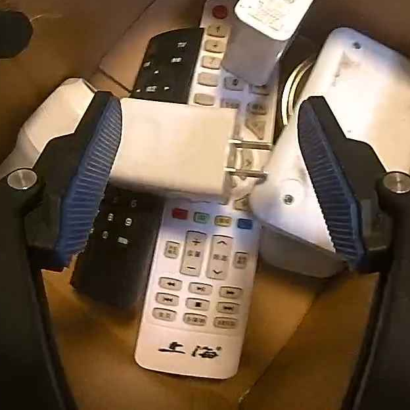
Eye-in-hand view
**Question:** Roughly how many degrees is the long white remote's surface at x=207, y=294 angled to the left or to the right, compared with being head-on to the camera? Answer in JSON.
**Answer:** {"direction": "right", "degrees": 4}

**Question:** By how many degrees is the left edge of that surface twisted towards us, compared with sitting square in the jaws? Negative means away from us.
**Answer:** 4

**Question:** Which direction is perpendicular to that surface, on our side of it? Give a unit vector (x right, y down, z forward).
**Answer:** (0.06, -0.08, -0.99)

